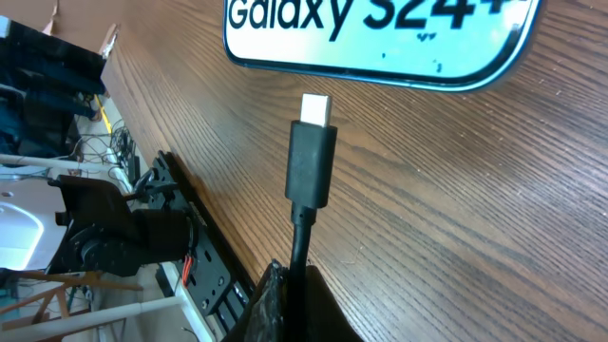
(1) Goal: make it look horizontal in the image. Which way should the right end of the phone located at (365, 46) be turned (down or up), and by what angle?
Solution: turn it up by 3°
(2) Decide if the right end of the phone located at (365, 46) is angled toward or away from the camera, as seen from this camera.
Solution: toward the camera
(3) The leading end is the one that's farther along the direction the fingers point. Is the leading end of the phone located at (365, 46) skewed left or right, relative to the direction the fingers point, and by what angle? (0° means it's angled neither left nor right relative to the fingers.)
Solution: left by 51°
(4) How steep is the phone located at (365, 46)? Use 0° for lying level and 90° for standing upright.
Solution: 3°
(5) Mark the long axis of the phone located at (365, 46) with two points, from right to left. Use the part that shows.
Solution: (528, 56) and (224, 38)
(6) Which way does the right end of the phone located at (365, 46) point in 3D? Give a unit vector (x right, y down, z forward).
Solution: [0.78, 0.28, -0.56]
